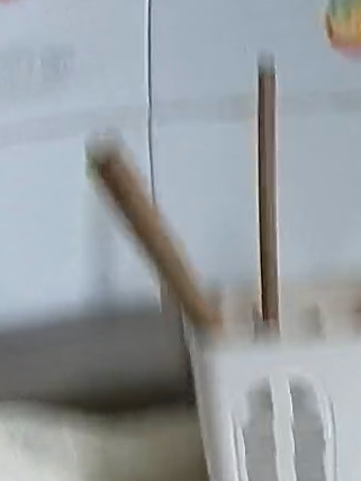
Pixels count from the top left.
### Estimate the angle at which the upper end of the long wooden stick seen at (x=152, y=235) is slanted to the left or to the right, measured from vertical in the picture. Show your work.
Ends: upper (x=94, y=137); lower (x=213, y=331)
Result: to the left by 31 degrees

